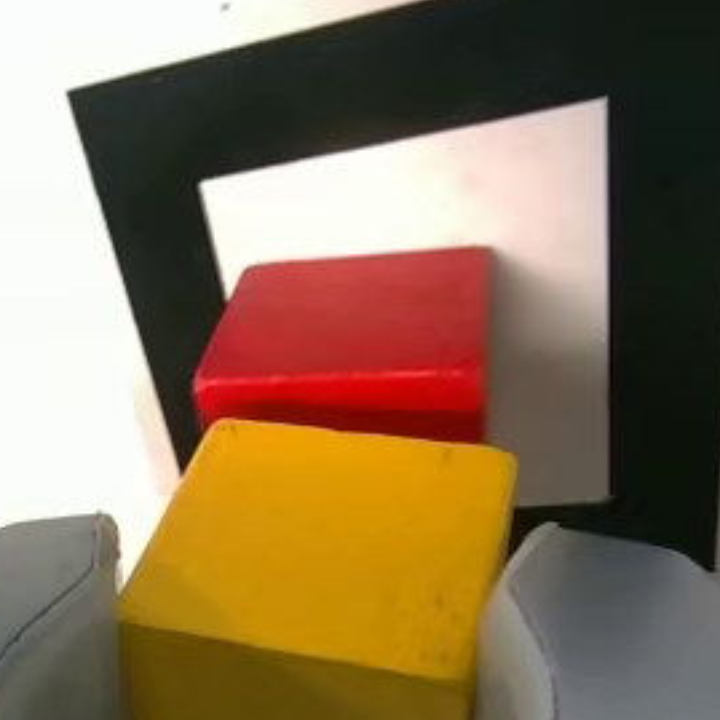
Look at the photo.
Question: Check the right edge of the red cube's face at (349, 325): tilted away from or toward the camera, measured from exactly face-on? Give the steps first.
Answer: Normal (right, down, forward): [-0.07, -0.90, -0.43]
Result: Toward

